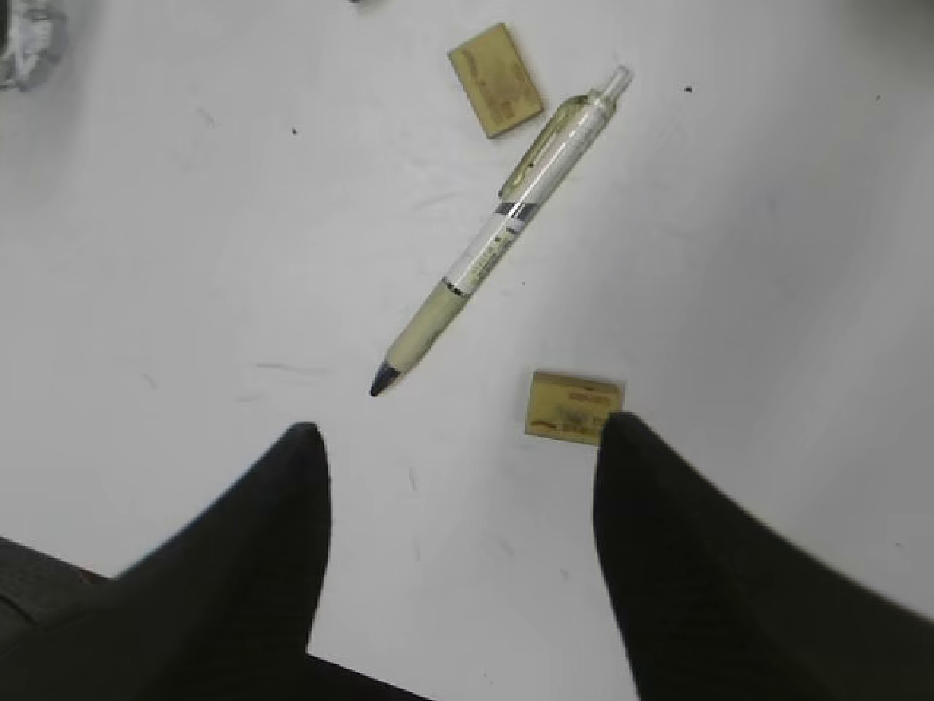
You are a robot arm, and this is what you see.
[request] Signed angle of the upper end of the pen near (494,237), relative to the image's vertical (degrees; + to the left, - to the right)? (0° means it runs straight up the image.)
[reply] -37
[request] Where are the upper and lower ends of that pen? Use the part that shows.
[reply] (622,64) and (375,397)
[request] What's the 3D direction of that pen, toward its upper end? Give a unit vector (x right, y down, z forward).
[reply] [0.59, -0.77, -0.24]
